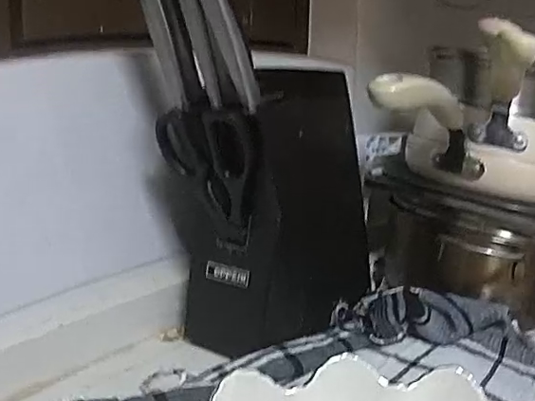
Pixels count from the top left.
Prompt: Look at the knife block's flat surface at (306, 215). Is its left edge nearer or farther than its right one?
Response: nearer

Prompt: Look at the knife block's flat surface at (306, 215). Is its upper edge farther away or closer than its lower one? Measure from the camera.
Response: closer

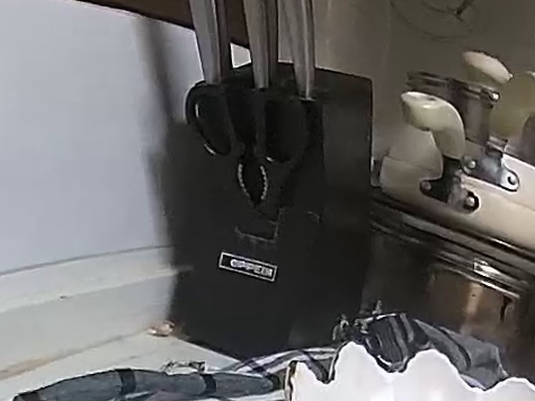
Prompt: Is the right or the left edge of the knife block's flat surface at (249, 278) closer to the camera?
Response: right

